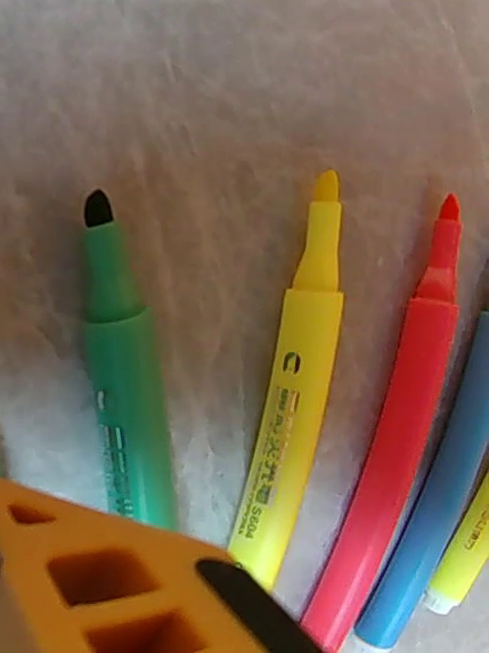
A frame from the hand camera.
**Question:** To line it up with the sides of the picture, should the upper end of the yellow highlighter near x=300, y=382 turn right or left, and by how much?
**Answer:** turn it left by 12 degrees

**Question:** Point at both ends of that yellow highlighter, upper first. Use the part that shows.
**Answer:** x=327, y=171 and x=243, y=586

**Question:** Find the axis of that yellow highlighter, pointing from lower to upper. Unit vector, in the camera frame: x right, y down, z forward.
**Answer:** x=0.13, y=-0.99, z=-0.07

